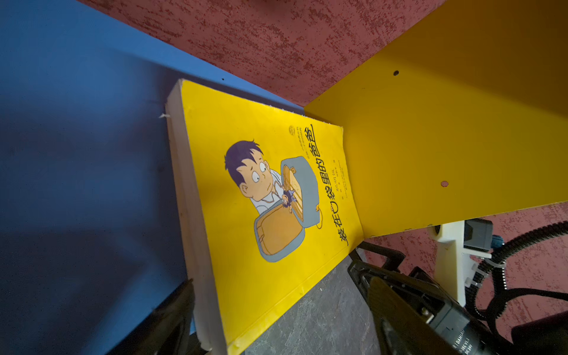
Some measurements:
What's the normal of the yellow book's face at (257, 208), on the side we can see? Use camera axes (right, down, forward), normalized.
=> x=0.74, y=-0.29, z=-0.61
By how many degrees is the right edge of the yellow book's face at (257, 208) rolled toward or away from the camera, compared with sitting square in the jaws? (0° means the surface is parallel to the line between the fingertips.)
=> 46° away
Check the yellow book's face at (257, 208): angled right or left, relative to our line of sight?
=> Right
